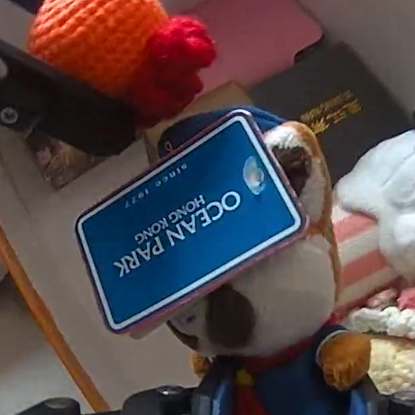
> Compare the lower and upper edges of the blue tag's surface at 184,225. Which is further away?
The upper edge
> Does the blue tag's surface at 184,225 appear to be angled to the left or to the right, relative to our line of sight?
Left
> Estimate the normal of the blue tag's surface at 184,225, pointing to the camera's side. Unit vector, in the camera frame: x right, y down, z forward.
(-0.37, -0.26, -0.89)
